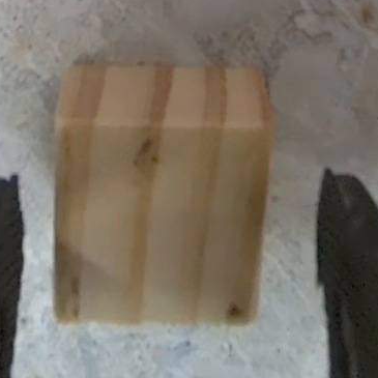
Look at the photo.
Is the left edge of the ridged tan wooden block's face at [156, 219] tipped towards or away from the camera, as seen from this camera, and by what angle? towards the camera by 1°
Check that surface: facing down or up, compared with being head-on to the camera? down
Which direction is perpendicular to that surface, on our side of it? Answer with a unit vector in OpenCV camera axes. (0.06, 0.59, -0.81)
